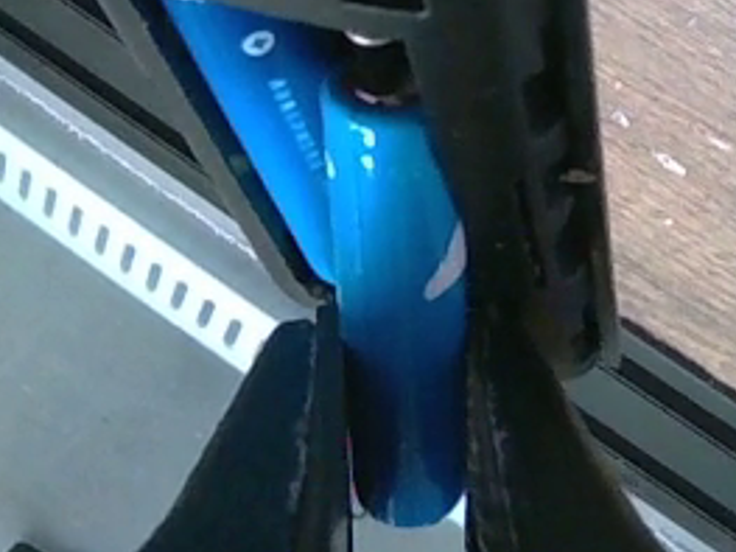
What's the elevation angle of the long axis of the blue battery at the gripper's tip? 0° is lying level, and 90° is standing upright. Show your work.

Ends: upper 372,65; lower 425,524
Axis, lower to upper (right, down, forward): x=-0.11, y=-0.73, z=-0.68
Up: x=-0.46, y=0.66, z=-0.59
Result: 2 deg

